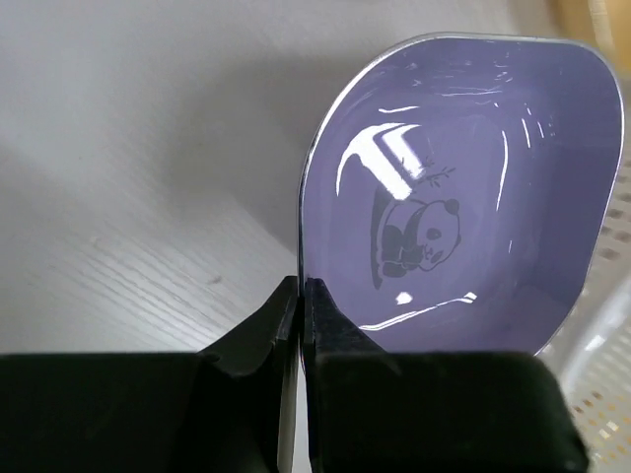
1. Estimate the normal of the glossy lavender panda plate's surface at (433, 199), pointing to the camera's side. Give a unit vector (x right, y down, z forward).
x=0.28, y=0.42, z=-0.87
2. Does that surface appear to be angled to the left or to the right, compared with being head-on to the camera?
right
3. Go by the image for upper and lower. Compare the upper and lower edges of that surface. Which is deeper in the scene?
lower
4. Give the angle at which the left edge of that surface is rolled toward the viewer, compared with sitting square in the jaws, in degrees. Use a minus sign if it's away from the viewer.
17
